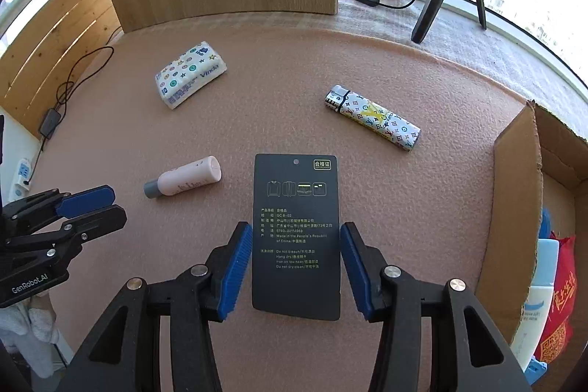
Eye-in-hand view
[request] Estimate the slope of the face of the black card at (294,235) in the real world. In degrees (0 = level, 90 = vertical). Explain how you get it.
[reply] Normal (right, down, forward): x=-0.05, y=-0.17, z=-0.98
Up: x=-0.14, y=-0.29, z=-0.95
Result: 9°
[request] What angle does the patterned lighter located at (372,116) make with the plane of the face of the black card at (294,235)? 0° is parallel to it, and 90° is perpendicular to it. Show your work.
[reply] Ends: right (415,142); left (327,92)
Axis, left to right (right, down, forward): x=0.76, y=0.57, z=-0.30
Other normal: x=-0.05, y=-0.17, z=-0.98
Result: 9°
